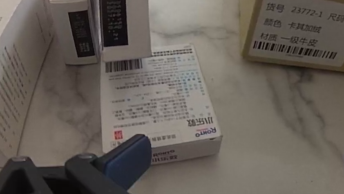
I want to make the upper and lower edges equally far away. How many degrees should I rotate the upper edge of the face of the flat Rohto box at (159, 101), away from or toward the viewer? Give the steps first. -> Normal (right, down, forward): x=0.00, y=-0.61, z=-0.79
Result: Turn it 37° toward the viewer.
